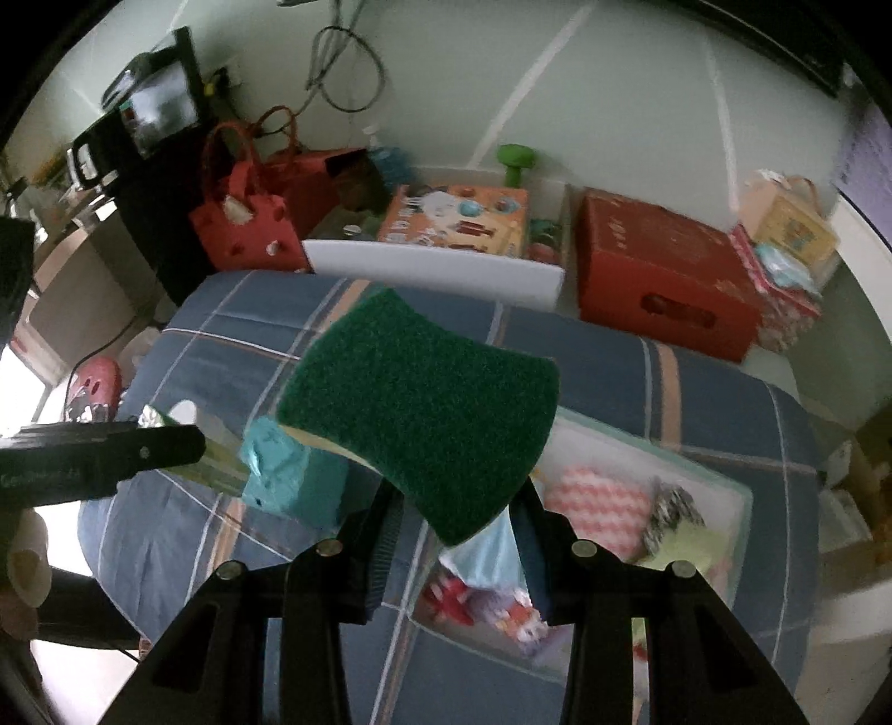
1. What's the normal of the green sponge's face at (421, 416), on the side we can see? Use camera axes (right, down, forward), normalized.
(-0.11, -0.52, -0.85)
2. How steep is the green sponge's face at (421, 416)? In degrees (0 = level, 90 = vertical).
6°
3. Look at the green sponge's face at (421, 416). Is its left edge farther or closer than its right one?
farther
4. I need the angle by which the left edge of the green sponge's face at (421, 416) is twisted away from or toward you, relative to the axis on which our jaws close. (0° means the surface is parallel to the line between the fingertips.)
6° away from me
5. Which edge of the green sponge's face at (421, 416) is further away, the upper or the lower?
the upper edge
